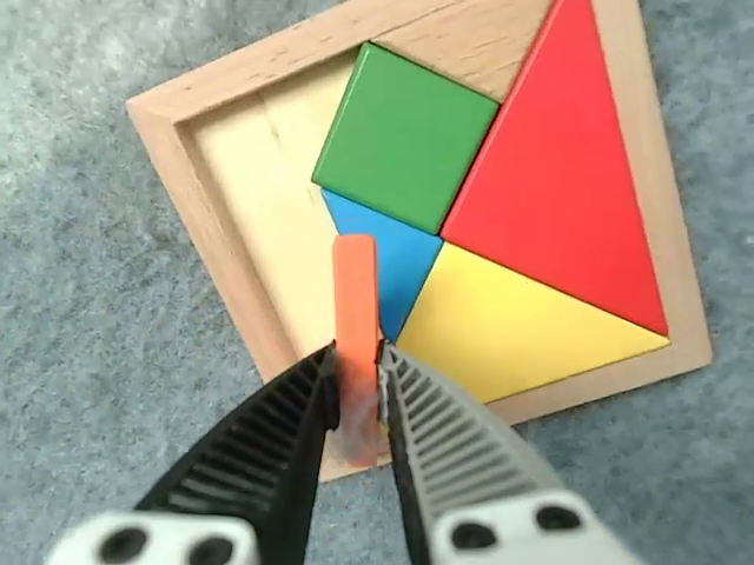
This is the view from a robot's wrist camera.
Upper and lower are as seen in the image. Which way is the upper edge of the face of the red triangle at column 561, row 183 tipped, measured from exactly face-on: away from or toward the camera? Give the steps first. Normal (right, down, forward): (-0.03, 0.32, -0.95)
Result: toward the camera
